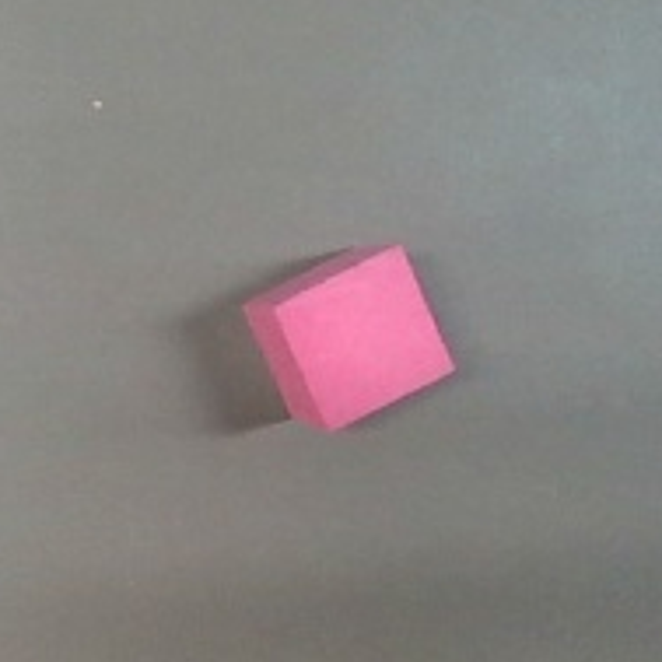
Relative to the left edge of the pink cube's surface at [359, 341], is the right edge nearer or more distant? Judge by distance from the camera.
more distant
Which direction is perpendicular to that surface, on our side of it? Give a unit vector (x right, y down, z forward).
(0.25, 0.04, -0.97)
